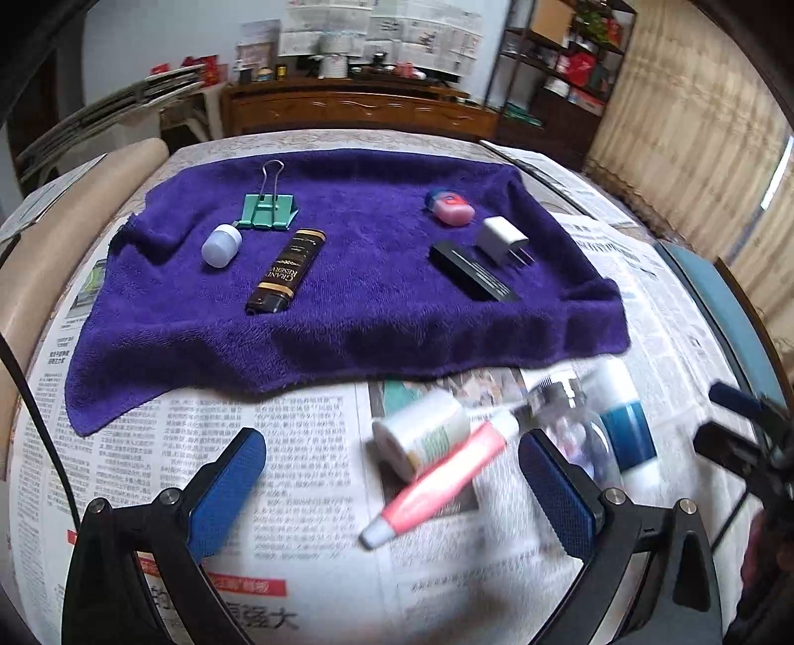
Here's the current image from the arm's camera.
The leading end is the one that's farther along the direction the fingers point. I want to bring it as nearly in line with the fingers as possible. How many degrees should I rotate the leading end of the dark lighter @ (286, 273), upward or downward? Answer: Turn it 38 degrees down.
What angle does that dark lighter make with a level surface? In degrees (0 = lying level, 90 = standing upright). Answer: 1 degree.
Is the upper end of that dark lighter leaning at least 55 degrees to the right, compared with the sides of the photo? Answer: No.
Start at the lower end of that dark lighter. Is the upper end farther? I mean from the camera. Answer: Yes.
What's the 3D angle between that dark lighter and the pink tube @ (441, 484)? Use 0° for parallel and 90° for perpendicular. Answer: 40 degrees.
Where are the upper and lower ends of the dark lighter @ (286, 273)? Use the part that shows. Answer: (317, 227) and (257, 320)
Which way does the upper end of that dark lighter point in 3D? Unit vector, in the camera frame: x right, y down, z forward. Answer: (0.19, -0.74, 0.65)
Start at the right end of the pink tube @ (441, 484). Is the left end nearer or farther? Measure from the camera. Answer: Nearer.
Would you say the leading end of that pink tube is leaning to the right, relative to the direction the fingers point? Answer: Yes.
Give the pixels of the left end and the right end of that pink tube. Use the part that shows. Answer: (362, 544) and (514, 415)
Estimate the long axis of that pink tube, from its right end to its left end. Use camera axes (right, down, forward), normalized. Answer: (-0.77, 0.42, -0.48)
